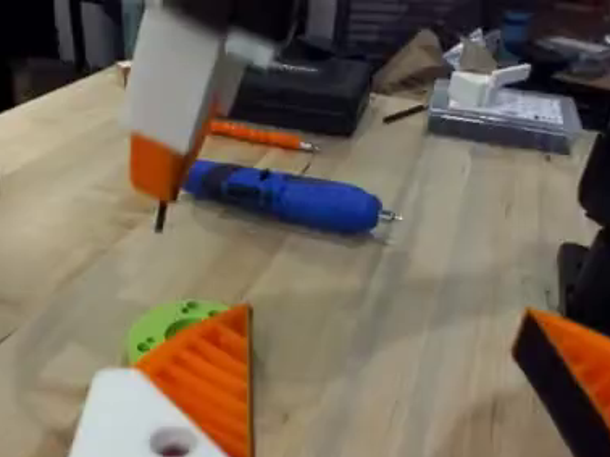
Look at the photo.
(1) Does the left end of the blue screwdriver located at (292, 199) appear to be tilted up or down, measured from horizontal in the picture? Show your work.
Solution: Ends: left (186, 175); right (400, 222)
Result: up
